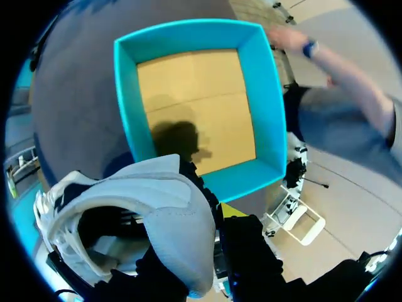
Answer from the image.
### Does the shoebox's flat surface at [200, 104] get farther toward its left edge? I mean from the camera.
no

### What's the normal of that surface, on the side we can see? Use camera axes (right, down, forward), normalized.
(0.16, 0.26, -0.95)

